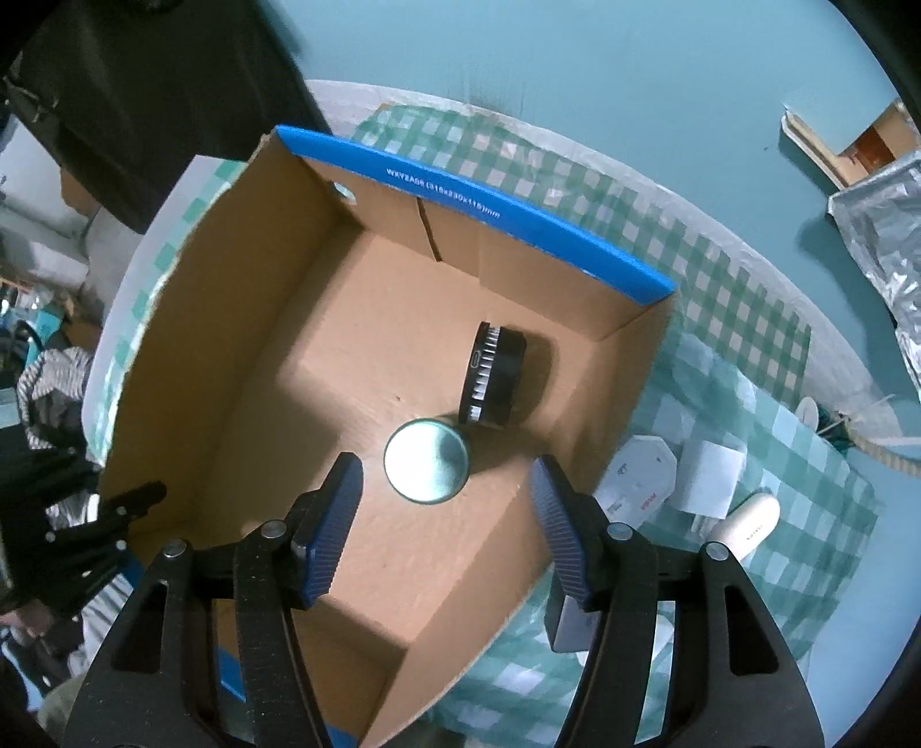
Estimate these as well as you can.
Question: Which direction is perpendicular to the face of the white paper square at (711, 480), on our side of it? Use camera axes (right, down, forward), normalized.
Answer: x=-0.08, y=-0.09, z=-0.99

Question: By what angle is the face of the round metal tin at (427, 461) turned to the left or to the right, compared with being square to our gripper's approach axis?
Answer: To the left by 6°

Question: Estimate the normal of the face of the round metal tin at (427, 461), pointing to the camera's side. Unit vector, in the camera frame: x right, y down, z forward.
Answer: x=-0.05, y=-0.11, z=-0.99

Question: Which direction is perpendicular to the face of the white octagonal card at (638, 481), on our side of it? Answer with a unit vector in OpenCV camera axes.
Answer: x=-0.04, y=-0.12, z=-0.99

